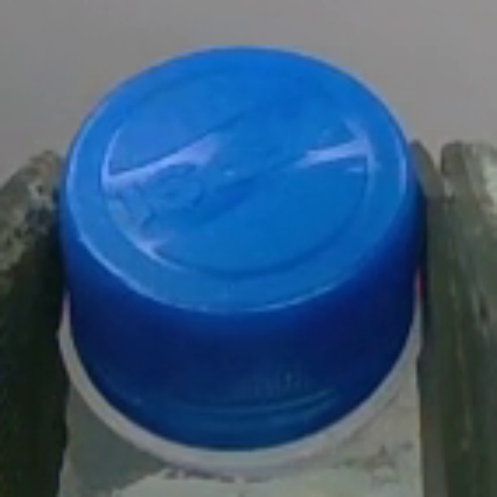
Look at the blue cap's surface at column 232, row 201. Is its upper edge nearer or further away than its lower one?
Further away

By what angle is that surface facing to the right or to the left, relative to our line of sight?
Left by 4°

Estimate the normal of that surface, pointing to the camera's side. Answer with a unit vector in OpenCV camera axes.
x=-0.05, y=-0.54, z=-0.84

